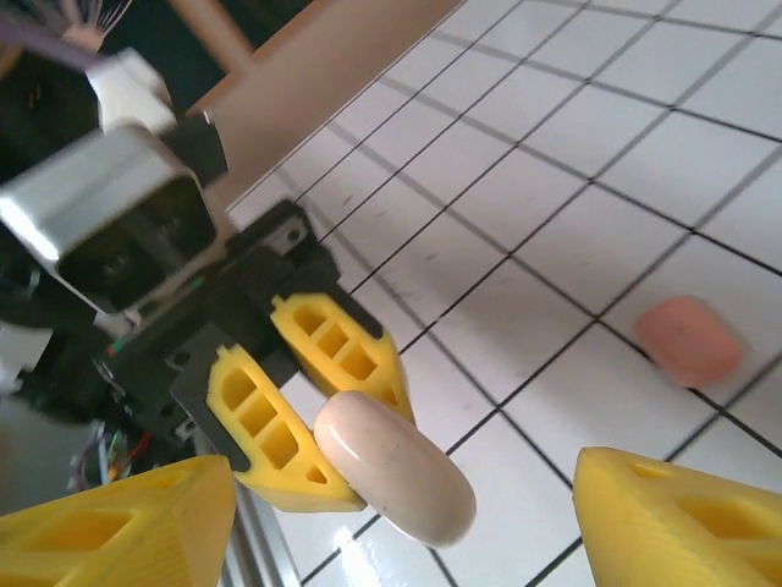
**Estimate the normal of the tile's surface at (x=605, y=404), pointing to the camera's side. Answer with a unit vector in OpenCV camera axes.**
(-0.44, -0.52, -0.73)

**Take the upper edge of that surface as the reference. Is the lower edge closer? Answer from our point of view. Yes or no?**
Yes.

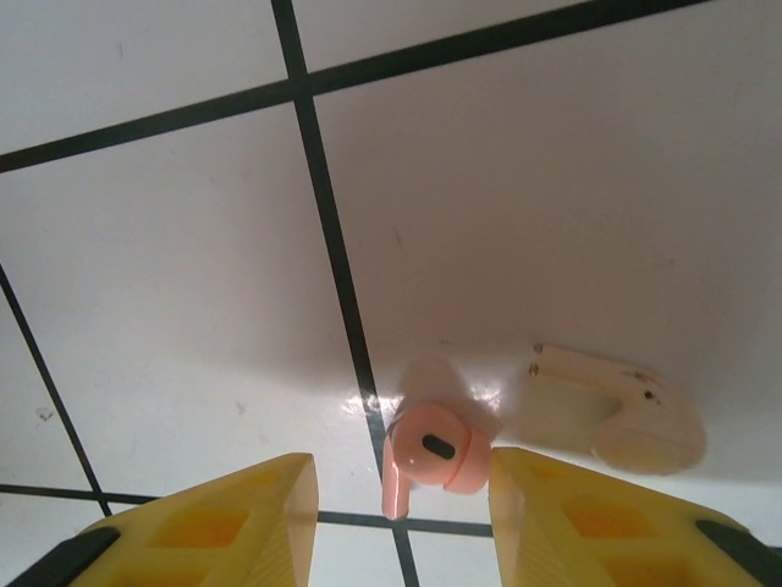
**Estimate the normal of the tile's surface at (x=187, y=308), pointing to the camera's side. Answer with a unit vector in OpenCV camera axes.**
(-0.29, 0.34, -0.90)

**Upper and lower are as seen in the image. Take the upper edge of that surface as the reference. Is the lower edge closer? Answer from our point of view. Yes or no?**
No.

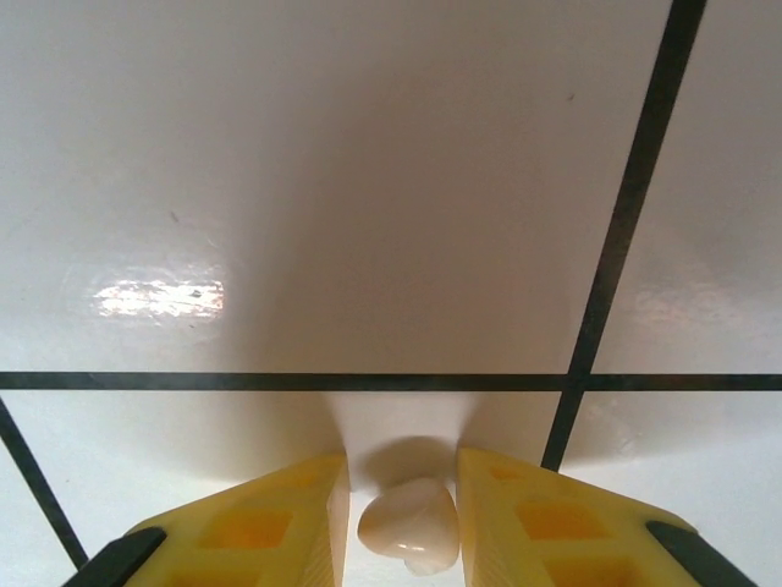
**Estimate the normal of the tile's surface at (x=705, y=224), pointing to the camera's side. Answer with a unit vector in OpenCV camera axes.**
(0.03, 0.52, -0.85)

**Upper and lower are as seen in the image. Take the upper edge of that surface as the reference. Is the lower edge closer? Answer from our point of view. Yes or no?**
No.

